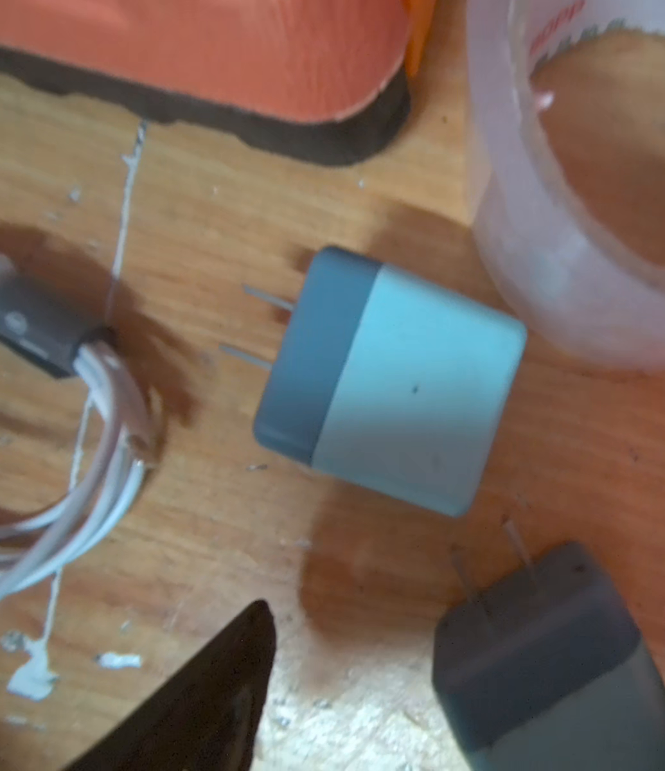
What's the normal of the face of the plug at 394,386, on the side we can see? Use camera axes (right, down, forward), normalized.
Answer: x=-0.27, y=-0.03, z=-0.96
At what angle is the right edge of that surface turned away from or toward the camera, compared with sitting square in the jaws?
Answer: 3 degrees away
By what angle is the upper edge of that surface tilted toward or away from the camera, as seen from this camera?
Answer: 2 degrees away
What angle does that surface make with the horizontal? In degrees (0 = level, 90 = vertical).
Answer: 1 degree
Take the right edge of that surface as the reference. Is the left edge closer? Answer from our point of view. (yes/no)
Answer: no
